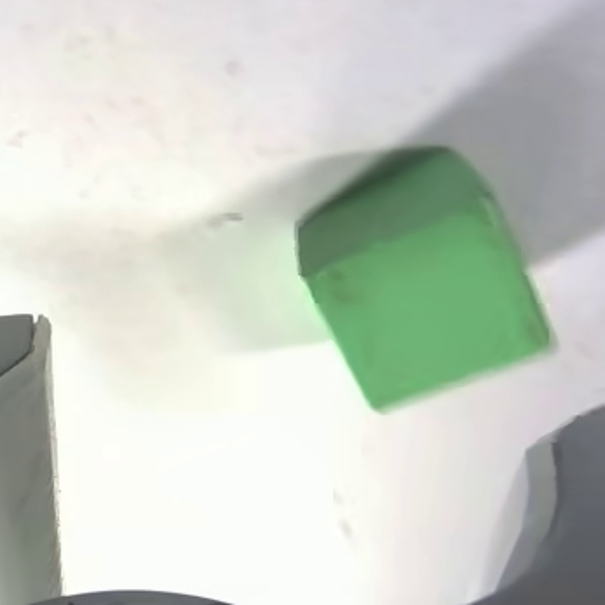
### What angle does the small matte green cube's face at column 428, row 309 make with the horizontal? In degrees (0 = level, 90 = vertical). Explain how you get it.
Normal (right, down, forward): (0.06, 0.36, -0.93)
Up: (0.03, 0.41, -0.91)
Result: 4°

